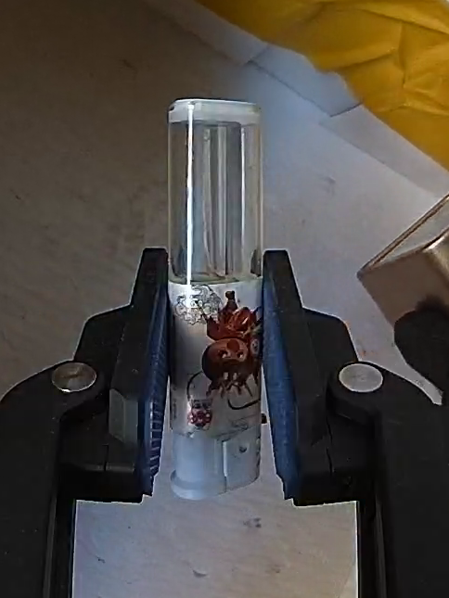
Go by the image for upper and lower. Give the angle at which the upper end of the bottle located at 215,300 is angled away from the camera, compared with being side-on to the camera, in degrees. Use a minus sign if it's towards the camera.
-15

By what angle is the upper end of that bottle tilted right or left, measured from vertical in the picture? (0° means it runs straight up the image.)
right by 1°

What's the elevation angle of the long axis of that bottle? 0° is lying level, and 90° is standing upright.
11°

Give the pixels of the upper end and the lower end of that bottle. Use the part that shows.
217,98 and 212,500

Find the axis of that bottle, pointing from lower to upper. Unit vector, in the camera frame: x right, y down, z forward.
x=0.01, y=-0.97, z=-0.23

